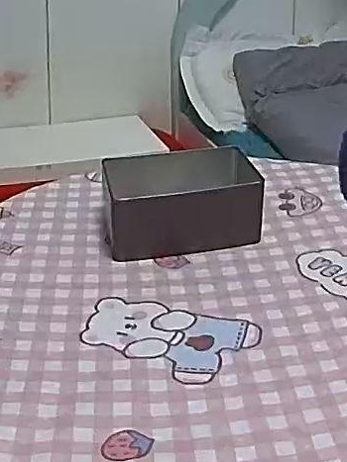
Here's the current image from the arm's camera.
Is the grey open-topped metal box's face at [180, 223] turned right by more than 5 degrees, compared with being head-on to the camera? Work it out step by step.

Normal (right, down, forward): x=0.19, y=0.48, z=-0.86
Result: yes

